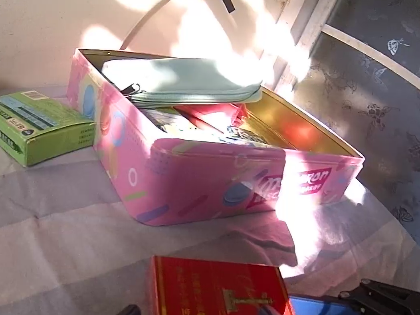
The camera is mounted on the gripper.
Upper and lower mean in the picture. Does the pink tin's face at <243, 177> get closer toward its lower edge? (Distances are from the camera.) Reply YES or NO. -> NO
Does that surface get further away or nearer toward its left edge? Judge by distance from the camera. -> Nearer
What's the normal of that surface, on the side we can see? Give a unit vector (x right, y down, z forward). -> (0.51, 0.54, -0.66)
